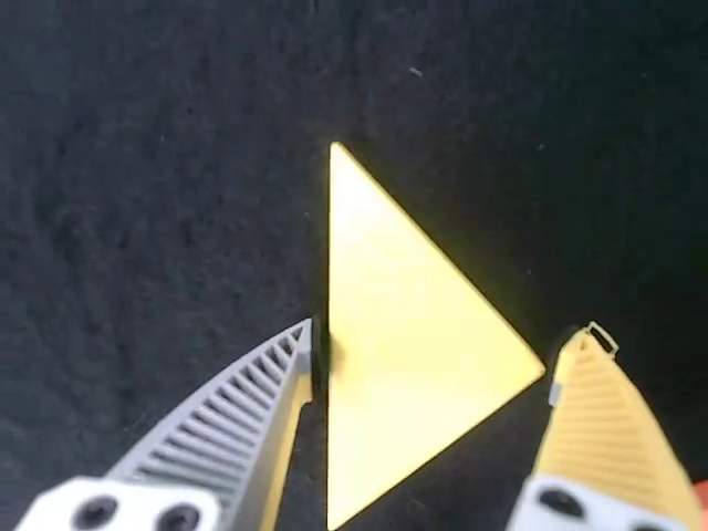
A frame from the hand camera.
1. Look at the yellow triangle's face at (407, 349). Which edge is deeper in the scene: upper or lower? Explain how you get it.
Normal (right, down, forward): x=-0.16, y=0.16, z=-0.97
Result: lower
